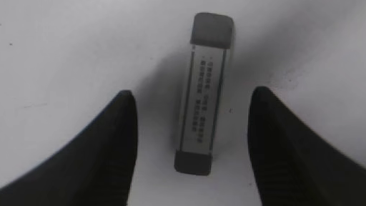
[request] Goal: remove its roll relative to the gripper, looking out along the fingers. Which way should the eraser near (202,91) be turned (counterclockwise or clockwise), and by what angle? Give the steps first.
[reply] Ends: upper (216,14); lower (187,173)
Axis, lower to upper (right, down, forward): (0.15, -0.91, -0.39)
Fingers: (0.01, -0.56, 0.83)
Result: Turn it 10° counterclockwise.
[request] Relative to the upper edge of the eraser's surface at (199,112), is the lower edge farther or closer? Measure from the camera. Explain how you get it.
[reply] Normal (right, down, forward): (-0.15, 0.39, -0.91)
Result: Farther.
